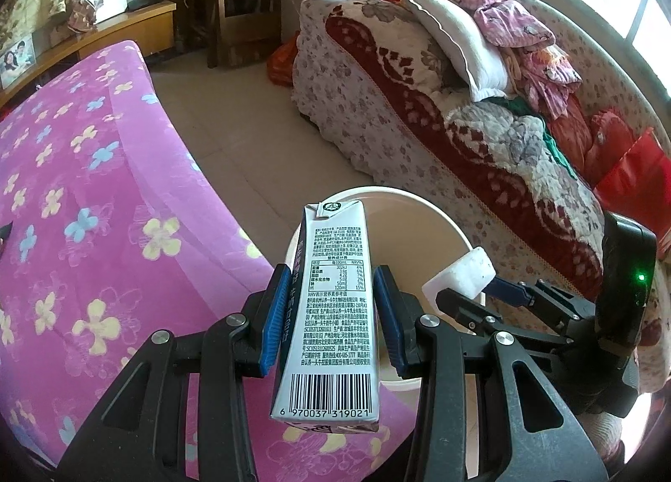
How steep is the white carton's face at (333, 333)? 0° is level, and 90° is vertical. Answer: 23°
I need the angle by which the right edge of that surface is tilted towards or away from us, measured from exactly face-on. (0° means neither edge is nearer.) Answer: 3° towards
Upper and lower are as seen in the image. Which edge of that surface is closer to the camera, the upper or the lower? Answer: lower
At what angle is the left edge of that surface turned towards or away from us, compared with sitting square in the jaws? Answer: 4° away
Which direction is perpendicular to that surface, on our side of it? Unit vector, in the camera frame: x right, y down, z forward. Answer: x=-0.05, y=-0.72, z=-0.69
